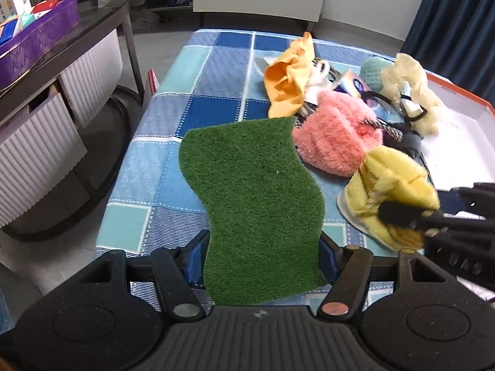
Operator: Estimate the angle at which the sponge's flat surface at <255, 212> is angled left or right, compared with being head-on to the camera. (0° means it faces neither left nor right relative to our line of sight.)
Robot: 7 degrees right
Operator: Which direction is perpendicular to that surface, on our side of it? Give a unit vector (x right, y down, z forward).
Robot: (0.09, -0.08, -0.99)
